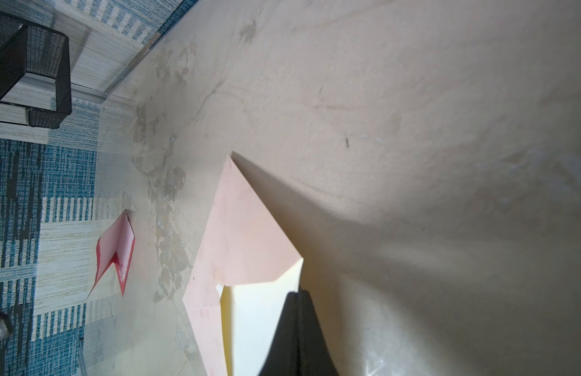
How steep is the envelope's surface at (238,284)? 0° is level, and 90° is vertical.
3 deg

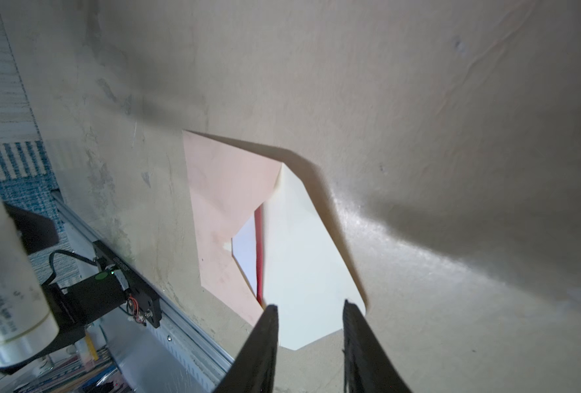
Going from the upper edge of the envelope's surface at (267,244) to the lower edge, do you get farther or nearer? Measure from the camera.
Farther

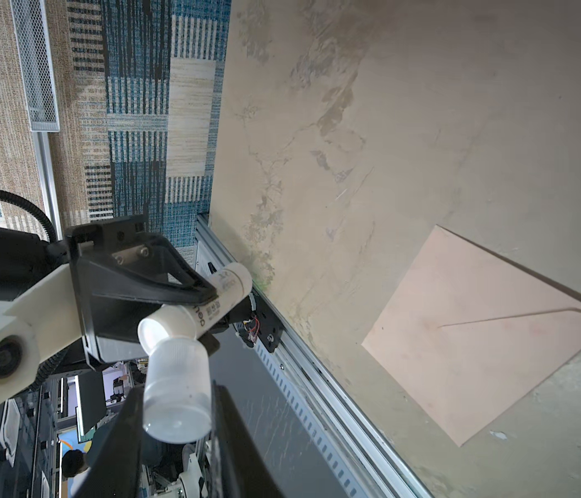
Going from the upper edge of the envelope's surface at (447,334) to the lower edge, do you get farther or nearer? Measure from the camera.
Farther

